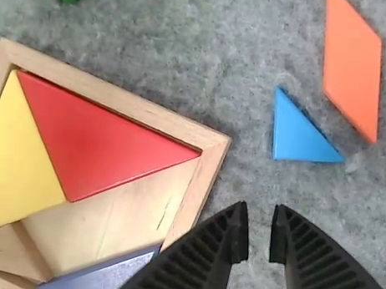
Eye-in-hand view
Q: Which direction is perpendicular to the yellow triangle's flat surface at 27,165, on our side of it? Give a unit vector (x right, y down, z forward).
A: (-0.19, 0.03, -0.98)
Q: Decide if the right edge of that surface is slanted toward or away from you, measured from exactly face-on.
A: Toward
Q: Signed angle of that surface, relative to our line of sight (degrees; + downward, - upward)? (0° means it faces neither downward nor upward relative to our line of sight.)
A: 5
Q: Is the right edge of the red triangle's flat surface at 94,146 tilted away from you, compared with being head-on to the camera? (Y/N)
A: N
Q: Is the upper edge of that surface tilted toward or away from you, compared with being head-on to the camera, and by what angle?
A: Toward by 4°
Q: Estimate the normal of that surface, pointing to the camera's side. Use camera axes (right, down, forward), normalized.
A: (-0.24, 0.06, -0.97)
